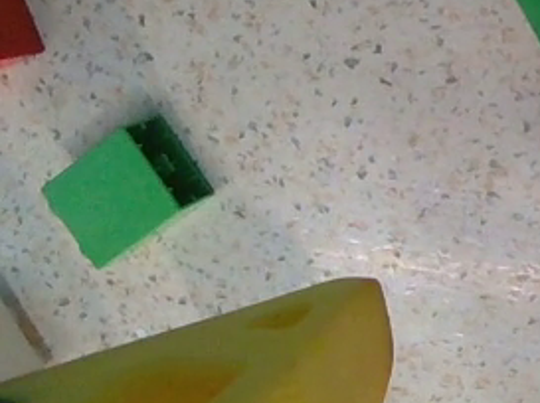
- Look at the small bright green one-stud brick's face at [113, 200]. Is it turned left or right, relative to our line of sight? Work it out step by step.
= Normal (right, down, forward): [-0.55, 0.32, -0.77]
Result: left
